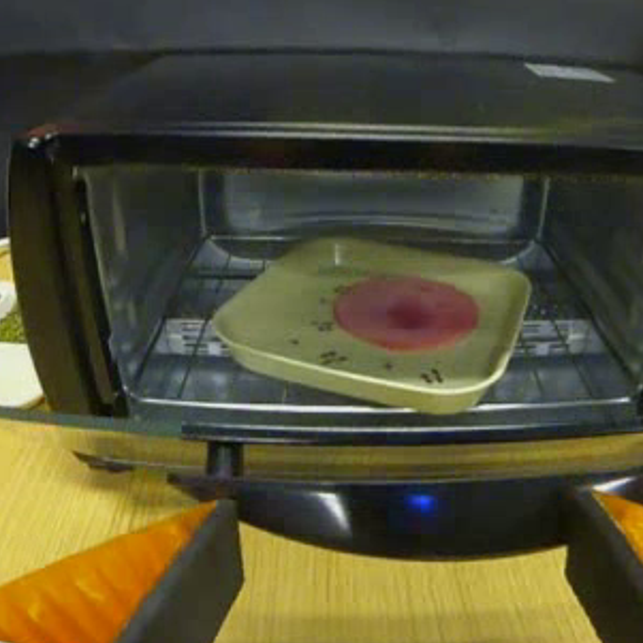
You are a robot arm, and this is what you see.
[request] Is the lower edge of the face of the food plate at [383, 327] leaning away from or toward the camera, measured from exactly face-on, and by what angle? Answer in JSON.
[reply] {"direction": "toward", "degrees": 56}
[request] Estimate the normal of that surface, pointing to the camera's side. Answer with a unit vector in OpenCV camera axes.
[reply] (0.00, -0.84, -0.55)
